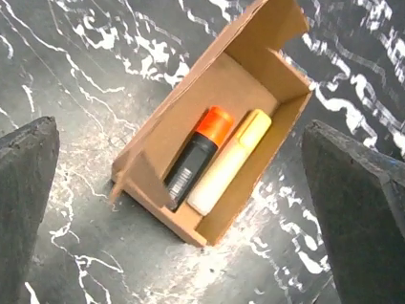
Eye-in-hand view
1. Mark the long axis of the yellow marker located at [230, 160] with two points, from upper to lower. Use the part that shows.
[264, 112] and [195, 210]
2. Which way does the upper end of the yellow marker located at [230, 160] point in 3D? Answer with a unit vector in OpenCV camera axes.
(0.58, -0.76, 0.30)
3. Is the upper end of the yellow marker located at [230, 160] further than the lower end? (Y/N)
Y
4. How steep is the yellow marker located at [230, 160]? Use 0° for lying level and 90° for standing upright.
1 deg
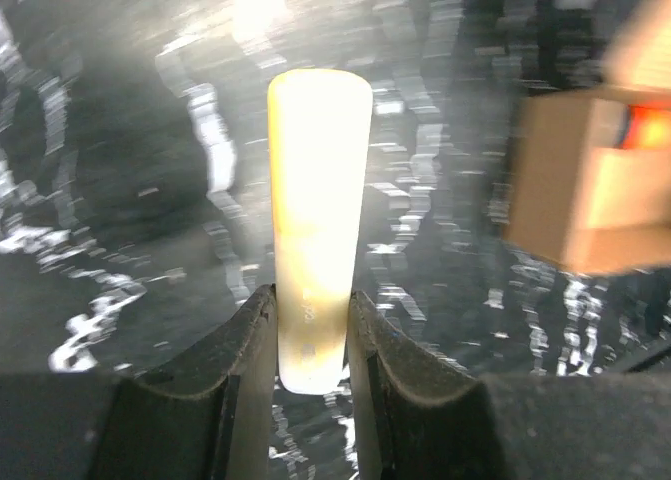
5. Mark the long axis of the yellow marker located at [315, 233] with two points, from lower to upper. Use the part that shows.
[308, 393] and [321, 69]
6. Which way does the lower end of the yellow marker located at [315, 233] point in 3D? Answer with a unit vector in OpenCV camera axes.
(-0.06, 0.84, 0.54)
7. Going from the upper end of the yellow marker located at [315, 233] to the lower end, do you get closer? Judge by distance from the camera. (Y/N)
N
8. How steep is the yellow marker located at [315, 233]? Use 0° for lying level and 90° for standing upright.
13 deg
